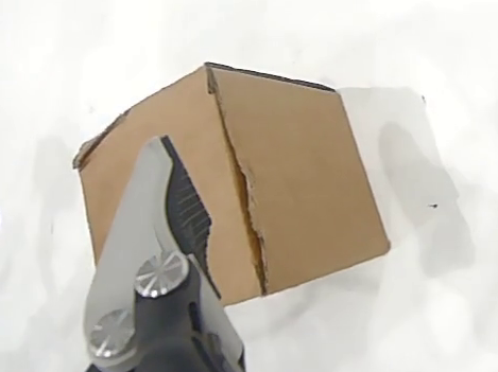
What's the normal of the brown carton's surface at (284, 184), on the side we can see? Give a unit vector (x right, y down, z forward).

x=0.66, y=-0.30, z=-0.69

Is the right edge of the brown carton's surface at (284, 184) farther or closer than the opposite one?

Farther

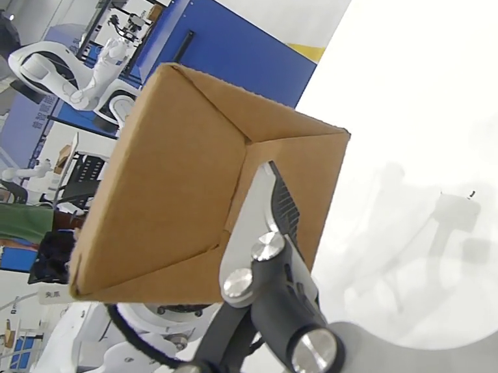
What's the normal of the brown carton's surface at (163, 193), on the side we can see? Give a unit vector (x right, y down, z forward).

x=0.58, y=0.07, z=-0.81

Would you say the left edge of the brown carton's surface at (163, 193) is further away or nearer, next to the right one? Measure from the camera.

Nearer

